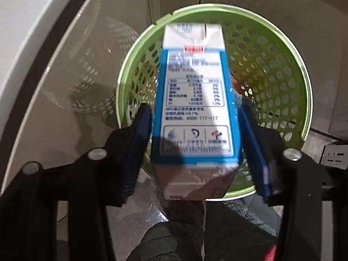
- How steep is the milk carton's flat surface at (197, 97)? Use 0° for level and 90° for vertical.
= 31°.
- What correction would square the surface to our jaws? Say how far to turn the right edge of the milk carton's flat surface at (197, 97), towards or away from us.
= Turn it towards us by 1°.
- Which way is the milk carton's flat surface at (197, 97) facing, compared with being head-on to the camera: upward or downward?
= Upward.
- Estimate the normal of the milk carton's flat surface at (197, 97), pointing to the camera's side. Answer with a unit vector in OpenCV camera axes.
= [-0.03, -0.52, -0.85]
